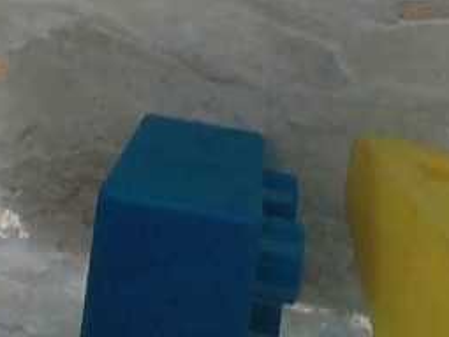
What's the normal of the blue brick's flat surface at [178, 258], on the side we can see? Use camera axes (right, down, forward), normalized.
(-0.07, 0.34, -0.94)
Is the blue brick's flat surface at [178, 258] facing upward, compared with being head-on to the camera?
no
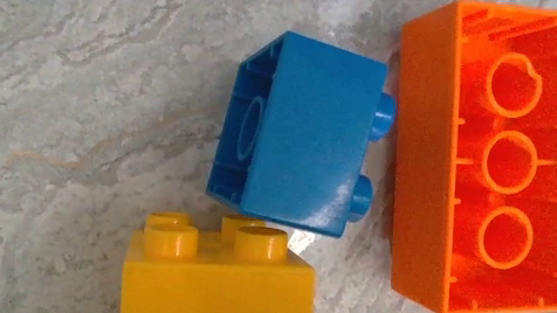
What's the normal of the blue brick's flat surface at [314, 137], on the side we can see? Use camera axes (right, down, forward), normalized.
(0.23, -0.02, -0.97)
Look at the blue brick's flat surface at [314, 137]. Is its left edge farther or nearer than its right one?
nearer
